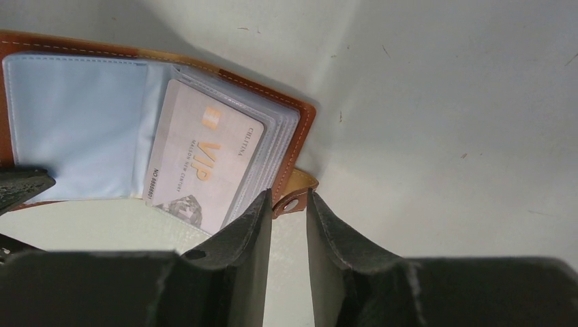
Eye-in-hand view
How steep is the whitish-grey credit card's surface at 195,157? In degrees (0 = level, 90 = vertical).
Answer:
4 deg
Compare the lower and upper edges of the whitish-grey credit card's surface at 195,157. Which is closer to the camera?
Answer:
upper
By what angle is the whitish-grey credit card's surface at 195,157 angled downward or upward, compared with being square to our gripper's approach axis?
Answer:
26 deg up
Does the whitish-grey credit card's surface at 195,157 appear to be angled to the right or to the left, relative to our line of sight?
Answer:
left
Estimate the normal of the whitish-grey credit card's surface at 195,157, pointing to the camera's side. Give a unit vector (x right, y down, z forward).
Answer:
[-0.17, 0.42, -0.89]
